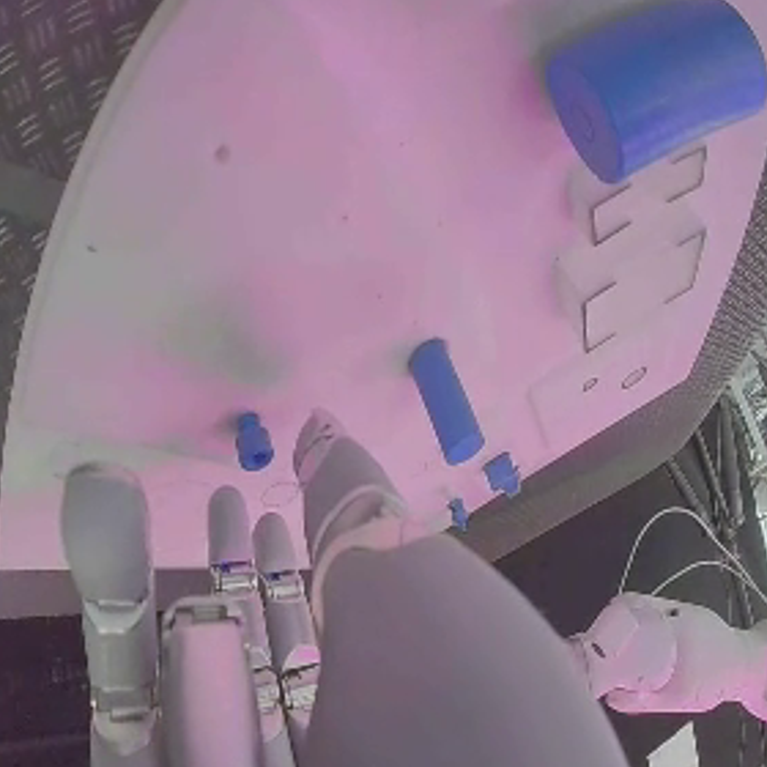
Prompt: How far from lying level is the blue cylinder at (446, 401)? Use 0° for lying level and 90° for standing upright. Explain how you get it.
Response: Ends: lower (468, 459); upper (422, 344)
Axis, upper to lower (right, down, forward): [0.32, 0.74, -0.59]
Up: [0.35, 0.76, -0.54]
Result: 87 degrees.

